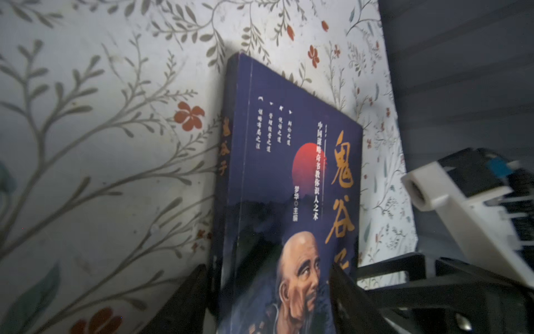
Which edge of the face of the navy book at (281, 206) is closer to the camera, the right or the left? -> Left.
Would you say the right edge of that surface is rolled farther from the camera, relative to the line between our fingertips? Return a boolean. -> True
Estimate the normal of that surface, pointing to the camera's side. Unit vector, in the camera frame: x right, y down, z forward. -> (0.63, -0.03, -0.77)
